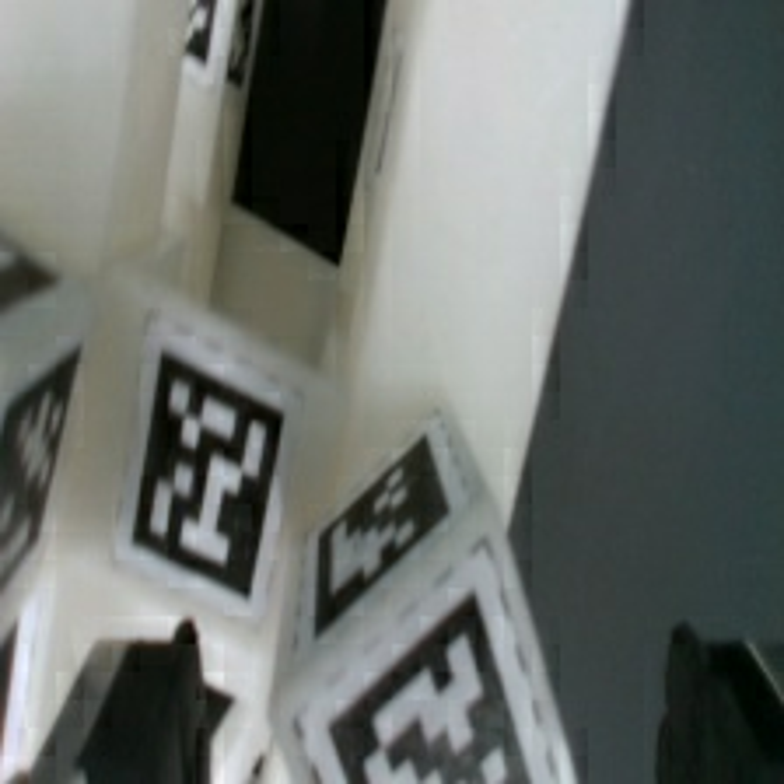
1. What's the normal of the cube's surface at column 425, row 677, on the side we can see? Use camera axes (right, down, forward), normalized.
[0.09, 0.23, -0.97]
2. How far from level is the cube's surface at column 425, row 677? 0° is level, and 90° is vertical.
1 deg
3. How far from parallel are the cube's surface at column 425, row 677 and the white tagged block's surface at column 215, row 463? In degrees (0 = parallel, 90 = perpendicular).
3 deg
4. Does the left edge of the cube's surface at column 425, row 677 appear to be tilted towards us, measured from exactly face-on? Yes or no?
yes
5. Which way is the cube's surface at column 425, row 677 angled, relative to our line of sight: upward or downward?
downward
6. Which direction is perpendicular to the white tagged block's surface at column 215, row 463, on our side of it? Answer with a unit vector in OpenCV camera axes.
[0.05, 0.25, -0.97]
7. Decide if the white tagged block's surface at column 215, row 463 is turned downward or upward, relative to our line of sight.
downward
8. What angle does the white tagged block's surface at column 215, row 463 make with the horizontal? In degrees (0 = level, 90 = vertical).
4 deg
